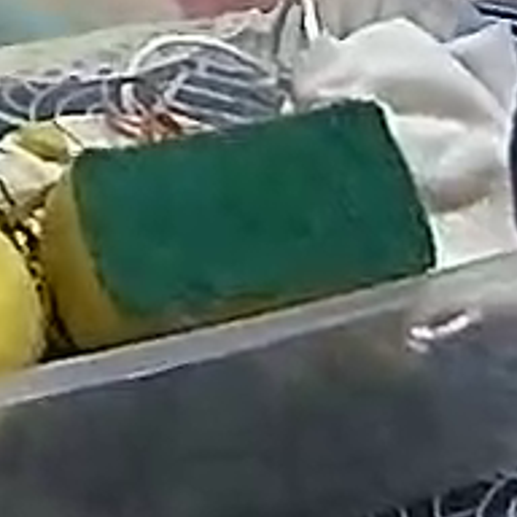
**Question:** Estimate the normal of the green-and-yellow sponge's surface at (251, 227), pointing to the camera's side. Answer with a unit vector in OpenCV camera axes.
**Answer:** (0.31, -0.37, -0.88)

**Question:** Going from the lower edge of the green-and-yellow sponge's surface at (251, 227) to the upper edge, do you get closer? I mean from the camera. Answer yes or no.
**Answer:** No

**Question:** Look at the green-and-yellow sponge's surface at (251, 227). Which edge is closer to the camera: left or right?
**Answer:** Left

